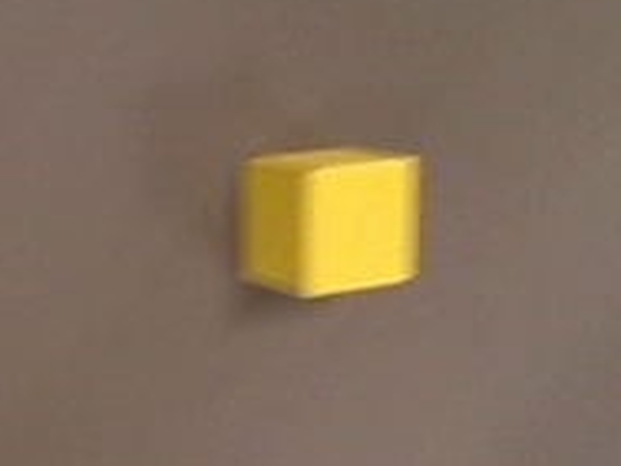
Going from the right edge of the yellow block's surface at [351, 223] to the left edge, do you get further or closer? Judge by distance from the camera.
Closer.
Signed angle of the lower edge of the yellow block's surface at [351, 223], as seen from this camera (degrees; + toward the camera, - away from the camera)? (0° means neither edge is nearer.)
-10
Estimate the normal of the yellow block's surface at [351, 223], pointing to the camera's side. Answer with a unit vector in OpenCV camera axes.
x=0.53, y=0.14, z=-0.84
